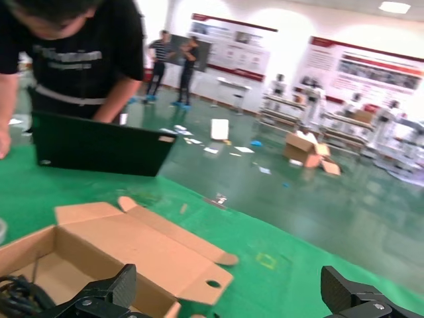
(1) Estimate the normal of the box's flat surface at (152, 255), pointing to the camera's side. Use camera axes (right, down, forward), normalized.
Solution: [0.36, -0.93, -0.05]
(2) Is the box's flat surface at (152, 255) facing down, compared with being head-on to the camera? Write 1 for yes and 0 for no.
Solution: 0
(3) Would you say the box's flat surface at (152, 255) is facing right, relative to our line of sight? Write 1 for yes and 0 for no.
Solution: 1
